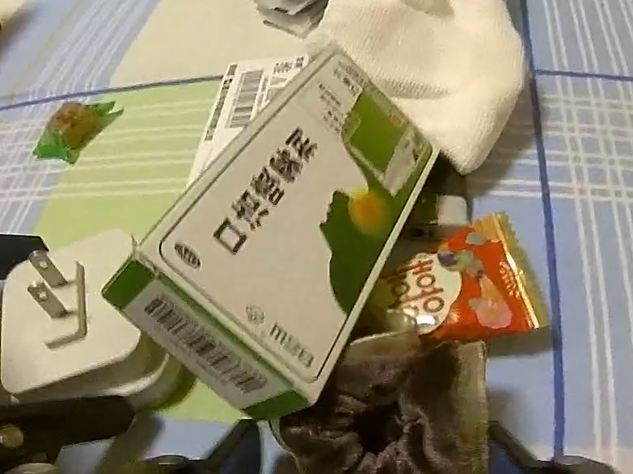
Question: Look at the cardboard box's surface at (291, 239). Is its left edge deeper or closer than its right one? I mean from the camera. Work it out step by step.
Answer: Normal (right, down, forward): (0.57, -0.37, -0.73)
Result: Closer

